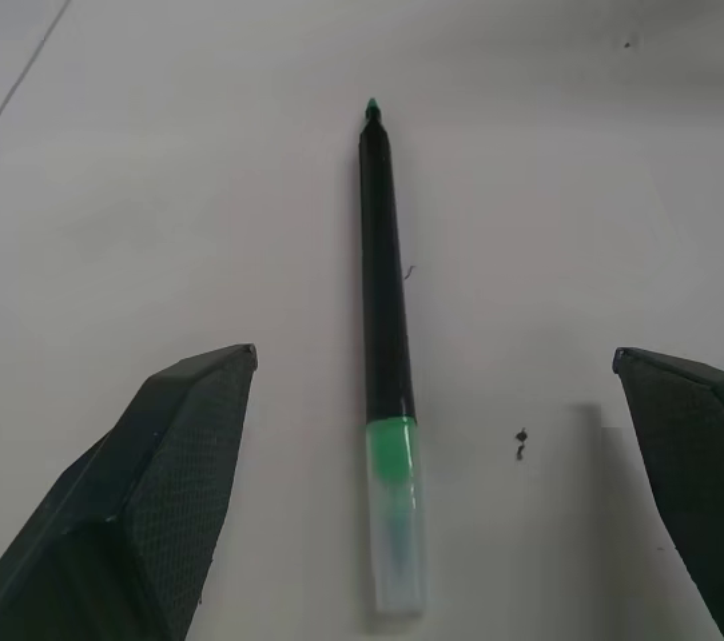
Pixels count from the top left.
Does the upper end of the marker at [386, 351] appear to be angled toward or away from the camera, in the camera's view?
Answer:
Away from the camera
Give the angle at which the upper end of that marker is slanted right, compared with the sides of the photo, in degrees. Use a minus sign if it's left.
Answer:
-3
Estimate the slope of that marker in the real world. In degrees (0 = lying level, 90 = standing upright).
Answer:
2°
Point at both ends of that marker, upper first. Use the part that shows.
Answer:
[372, 99] and [402, 615]
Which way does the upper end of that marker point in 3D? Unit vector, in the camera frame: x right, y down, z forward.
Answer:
[-0.03, -0.87, 0.50]
